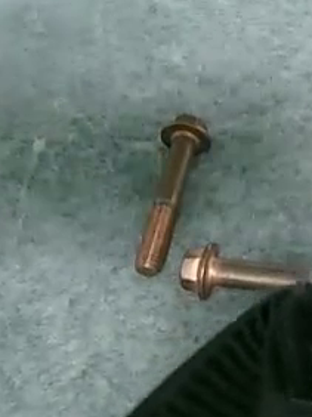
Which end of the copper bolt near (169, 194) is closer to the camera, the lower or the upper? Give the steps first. Ends: lower (145, 275); upper (192, 115)
Axis, upper to lower (right, down, forward): (-0.22, 0.79, -0.57)
Result: The lower end.
